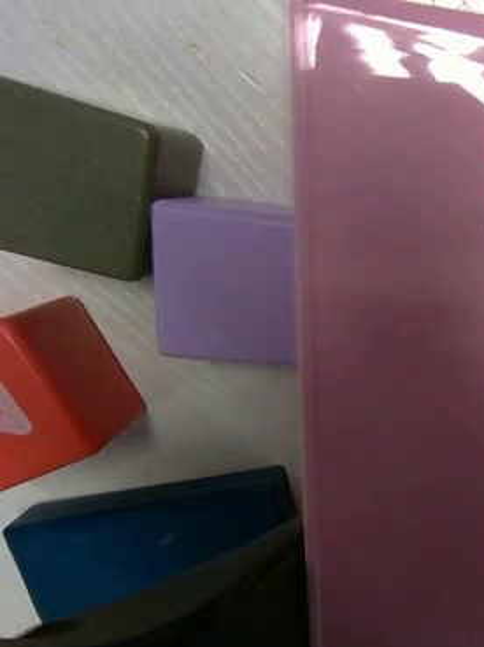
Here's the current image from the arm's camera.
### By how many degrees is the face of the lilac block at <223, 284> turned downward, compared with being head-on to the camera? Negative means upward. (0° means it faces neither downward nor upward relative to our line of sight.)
7

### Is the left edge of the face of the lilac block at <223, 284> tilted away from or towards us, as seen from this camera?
Away

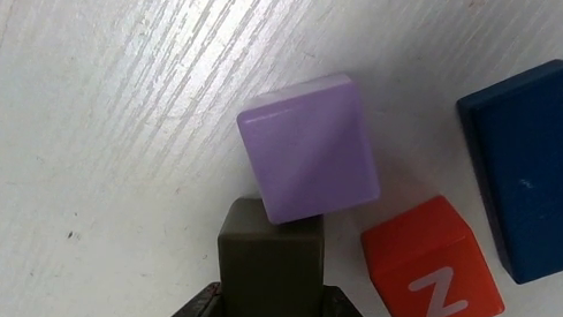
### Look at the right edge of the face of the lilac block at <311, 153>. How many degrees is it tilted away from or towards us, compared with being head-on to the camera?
0°

